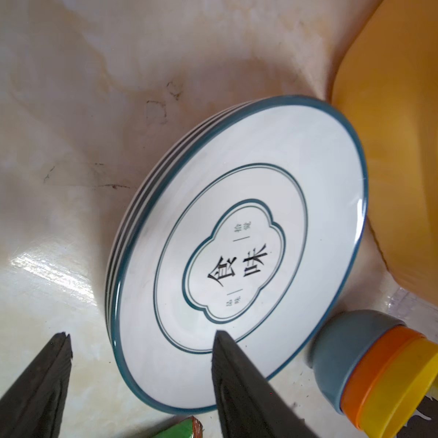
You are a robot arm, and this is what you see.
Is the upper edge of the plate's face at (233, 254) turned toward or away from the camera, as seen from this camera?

Toward.

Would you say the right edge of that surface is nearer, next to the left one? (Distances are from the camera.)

No.

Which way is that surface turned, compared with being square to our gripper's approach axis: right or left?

Right.

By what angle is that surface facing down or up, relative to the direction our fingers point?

Up by 7 deg.

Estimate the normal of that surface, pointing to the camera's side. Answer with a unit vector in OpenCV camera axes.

x=0.64, y=0.34, z=-0.69

